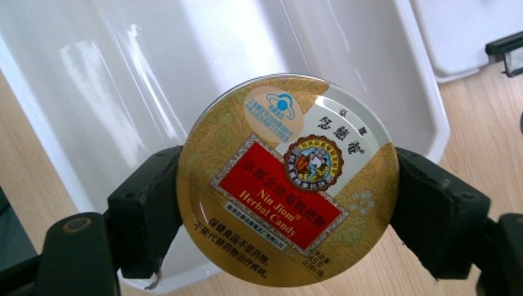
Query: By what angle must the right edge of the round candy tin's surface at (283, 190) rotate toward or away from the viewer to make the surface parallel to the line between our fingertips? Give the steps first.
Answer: Normal (right, down, forward): [0.03, 0.20, -0.98]
Line between the fingertips: [1.00, 0.01, 0.01]
Result: Turn it toward the viewer by 1°.
